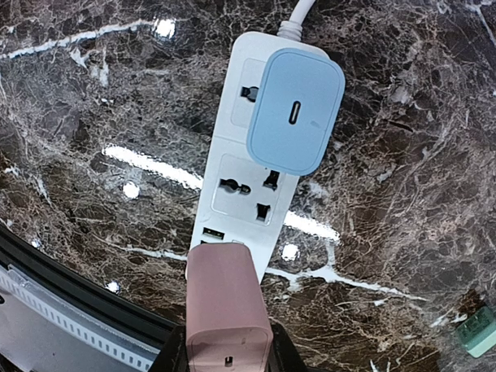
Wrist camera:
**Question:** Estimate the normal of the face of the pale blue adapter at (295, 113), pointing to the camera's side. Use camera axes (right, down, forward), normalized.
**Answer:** x=-0.17, y=0.33, z=-0.93

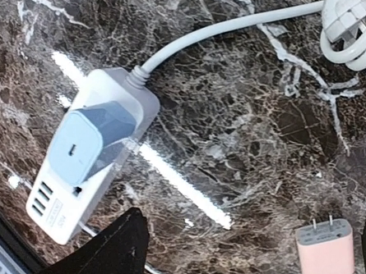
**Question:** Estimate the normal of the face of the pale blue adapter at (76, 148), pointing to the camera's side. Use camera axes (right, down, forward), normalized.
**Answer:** x=-0.26, y=0.22, z=-0.94

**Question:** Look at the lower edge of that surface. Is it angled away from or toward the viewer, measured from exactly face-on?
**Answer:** away from the viewer

